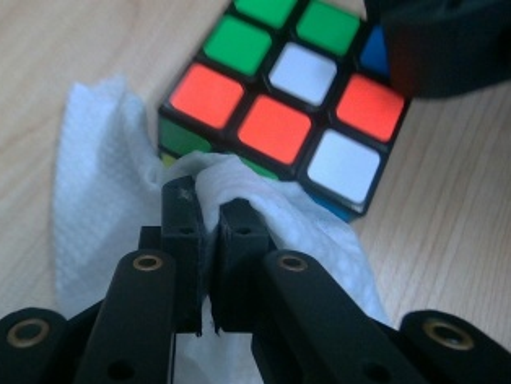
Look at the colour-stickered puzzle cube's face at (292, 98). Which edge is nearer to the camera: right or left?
left
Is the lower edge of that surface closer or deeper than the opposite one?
closer
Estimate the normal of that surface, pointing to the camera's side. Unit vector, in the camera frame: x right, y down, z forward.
(0.22, -0.31, -0.92)
